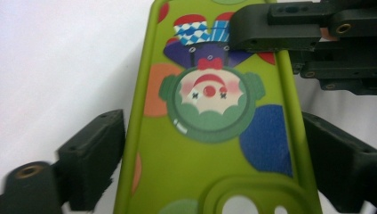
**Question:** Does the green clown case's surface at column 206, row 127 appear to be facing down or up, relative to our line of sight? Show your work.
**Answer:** Normal (right, down, forward): x=-0.11, y=-0.39, z=-0.91
Result: Up

